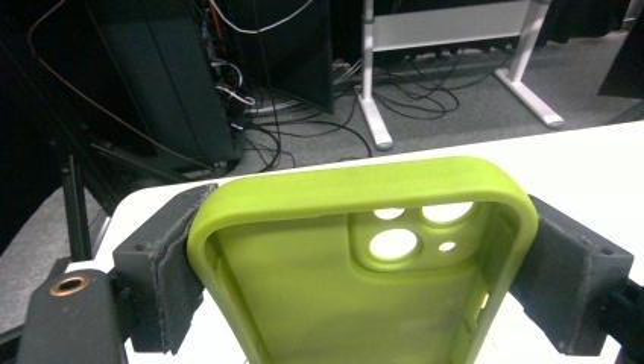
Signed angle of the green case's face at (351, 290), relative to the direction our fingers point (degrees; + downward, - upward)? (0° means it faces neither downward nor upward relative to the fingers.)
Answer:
17
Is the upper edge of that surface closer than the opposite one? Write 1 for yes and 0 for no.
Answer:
1
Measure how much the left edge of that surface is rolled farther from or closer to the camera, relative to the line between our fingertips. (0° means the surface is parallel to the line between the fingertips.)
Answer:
Closer by 1 degree
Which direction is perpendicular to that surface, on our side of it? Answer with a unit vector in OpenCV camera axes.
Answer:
[0.02, 0.58, -0.81]
